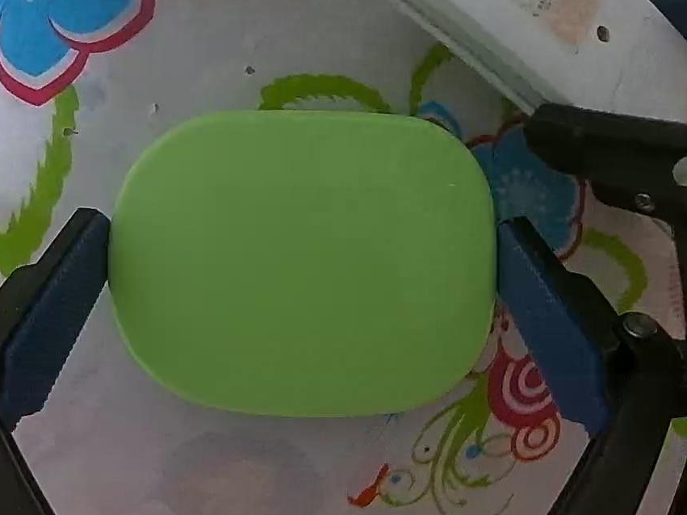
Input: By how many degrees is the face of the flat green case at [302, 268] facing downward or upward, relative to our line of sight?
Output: 4 degrees downward
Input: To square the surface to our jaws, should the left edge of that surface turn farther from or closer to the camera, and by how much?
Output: turn it 2 degrees closer to the camera
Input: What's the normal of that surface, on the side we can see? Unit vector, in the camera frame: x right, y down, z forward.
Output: x=0.07, y=0.04, z=-1.00
